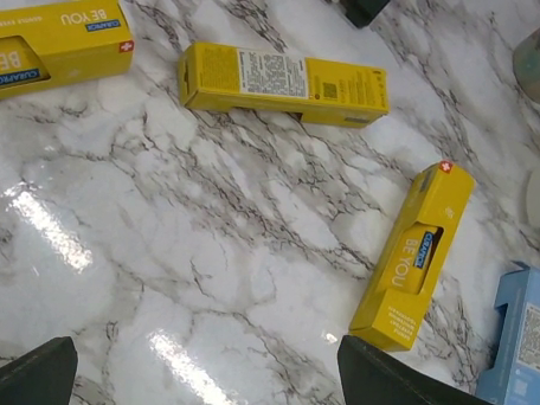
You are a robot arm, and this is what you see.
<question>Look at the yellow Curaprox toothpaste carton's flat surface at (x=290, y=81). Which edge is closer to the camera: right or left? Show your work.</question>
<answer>Normal (right, down, forward): (0.41, -0.26, -0.87)
Result: Left.</answer>
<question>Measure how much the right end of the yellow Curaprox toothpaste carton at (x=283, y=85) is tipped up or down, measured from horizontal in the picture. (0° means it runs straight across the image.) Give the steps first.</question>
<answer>Ends: right (x=391, y=100); left (x=178, y=71)
Result: 8° down.</answer>
